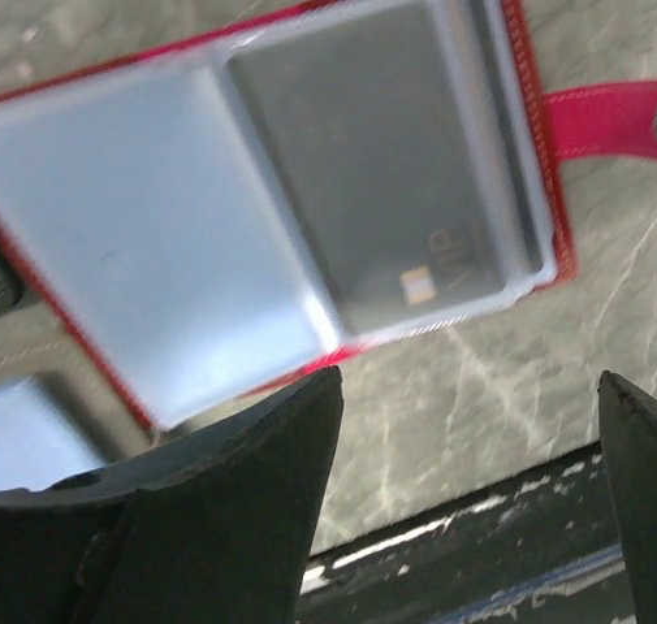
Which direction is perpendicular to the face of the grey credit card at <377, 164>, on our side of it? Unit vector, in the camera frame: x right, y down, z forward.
x=-0.09, y=0.44, z=-0.89
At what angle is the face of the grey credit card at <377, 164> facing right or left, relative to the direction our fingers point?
11° right
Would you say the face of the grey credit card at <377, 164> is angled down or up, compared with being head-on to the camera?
Down
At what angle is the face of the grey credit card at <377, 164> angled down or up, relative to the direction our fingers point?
24° up
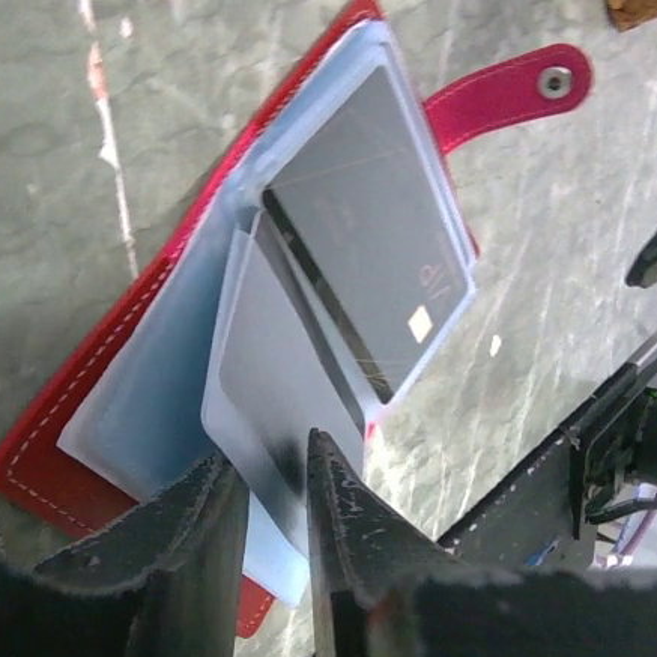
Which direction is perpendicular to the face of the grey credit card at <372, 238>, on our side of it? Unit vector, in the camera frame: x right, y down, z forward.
x=0.73, y=0.16, z=-0.67
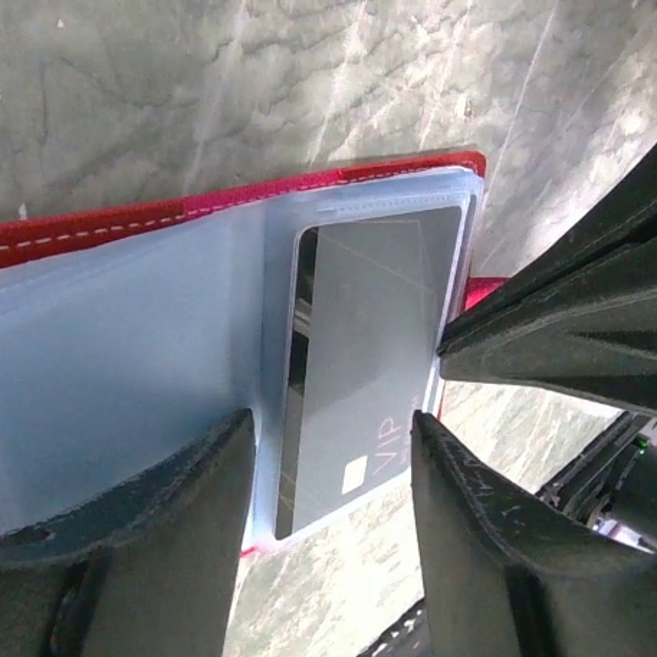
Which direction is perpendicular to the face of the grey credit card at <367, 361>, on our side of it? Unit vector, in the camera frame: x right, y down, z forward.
x=0.67, y=0.36, z=-0.65
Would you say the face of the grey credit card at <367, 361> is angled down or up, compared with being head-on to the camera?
Down
